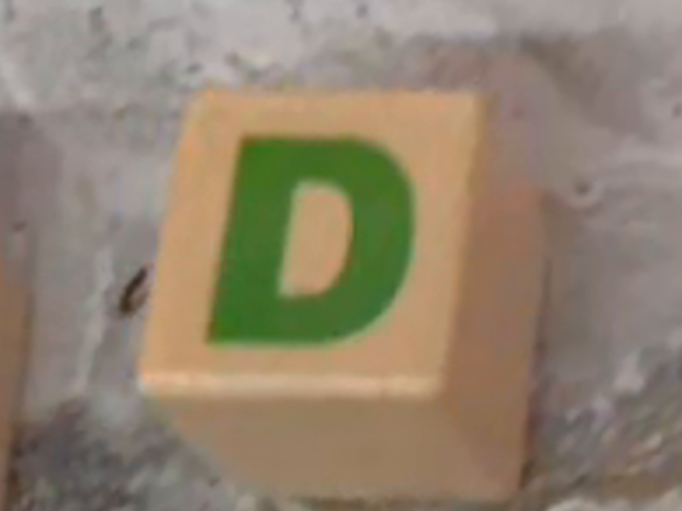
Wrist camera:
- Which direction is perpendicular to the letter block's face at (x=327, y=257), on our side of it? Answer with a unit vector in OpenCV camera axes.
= [-0.29, -0.41, -0.87]
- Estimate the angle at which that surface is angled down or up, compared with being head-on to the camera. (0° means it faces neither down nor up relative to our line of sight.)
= 25 deg up
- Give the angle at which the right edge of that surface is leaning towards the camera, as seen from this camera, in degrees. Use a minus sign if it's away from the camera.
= 19
